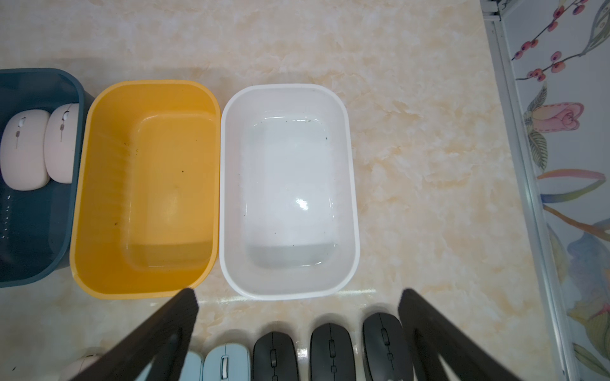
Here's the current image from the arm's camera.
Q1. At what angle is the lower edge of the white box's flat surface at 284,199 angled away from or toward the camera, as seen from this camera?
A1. 6 degrees toward

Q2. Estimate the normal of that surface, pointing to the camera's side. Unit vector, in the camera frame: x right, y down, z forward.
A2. [0.09, -0.13, -0.99]

